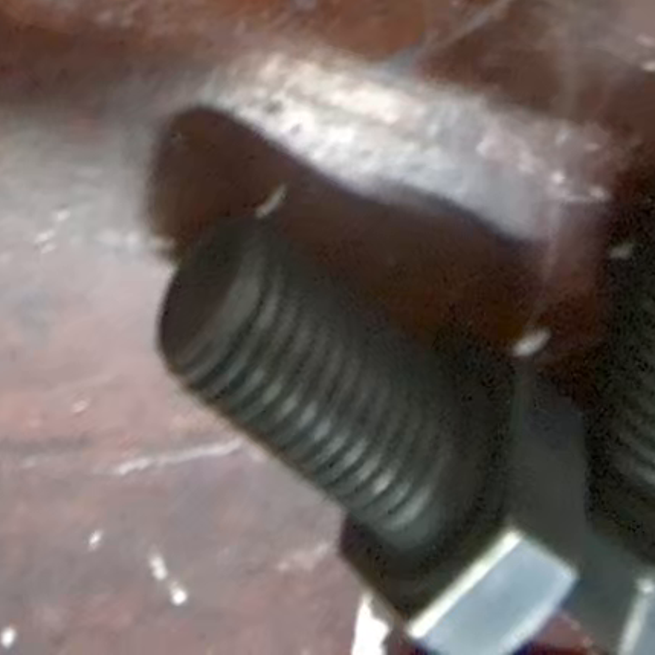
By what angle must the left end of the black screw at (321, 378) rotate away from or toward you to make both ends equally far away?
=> turn it 29° away from me
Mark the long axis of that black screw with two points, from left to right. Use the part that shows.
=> (184, 254) and (474, 516)
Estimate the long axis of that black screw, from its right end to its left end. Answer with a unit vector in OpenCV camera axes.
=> [-0.71, -0.53, -0.46]
